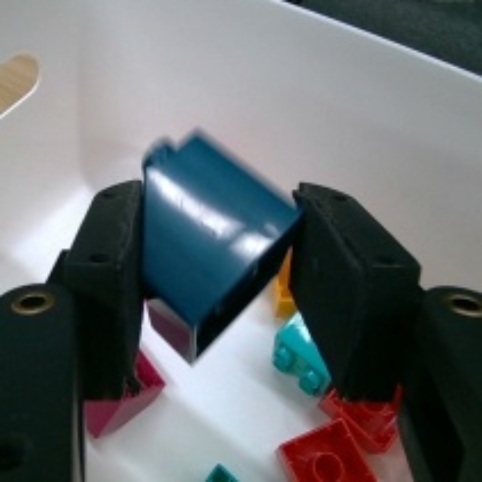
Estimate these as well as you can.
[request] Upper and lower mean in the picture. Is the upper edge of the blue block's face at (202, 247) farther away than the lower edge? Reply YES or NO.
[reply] YES
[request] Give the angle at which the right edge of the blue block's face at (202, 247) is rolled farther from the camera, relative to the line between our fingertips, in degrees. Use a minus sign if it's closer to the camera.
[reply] -9
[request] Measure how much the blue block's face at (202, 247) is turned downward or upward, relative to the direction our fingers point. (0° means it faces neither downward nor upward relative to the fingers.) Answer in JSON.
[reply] {"direction": "up", "degrees": 41}
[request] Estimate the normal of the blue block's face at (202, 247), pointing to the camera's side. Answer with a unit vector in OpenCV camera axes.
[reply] (-0.03, -0.33, -0.94)
